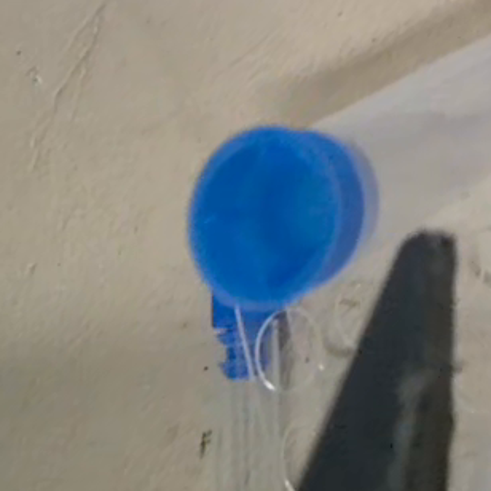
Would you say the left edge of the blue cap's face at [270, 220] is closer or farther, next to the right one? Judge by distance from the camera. farther
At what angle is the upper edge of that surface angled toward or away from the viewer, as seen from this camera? 1° away from the viewer
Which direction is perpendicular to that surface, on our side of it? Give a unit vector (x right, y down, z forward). x=-0.34, y=0.00, z=-0.94
